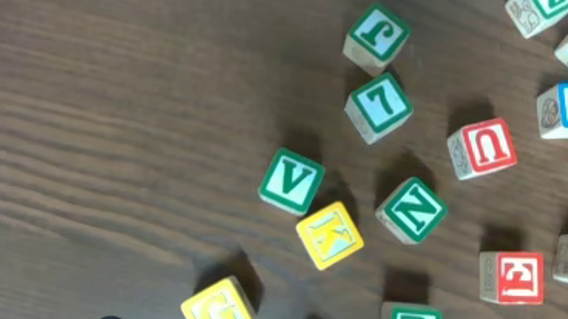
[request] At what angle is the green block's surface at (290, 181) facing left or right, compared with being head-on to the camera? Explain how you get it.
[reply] Normal (right, down, forward): [-0.01, -0.19, -0.98]
Result: 0°
